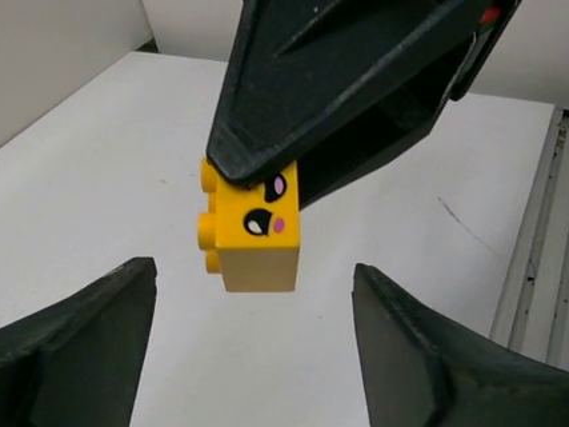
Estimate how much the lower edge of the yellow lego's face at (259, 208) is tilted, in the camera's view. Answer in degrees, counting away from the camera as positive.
-22
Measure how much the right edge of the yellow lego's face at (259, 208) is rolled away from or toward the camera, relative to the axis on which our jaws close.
Toward the camera by 2 degrees.
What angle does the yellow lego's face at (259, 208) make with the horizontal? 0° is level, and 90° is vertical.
27 degrees.
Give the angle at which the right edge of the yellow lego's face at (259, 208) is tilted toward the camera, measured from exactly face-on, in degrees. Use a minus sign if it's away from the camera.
4
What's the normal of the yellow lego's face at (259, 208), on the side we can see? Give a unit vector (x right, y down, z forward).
x=-0.01, y=-0.36, z=-0.93
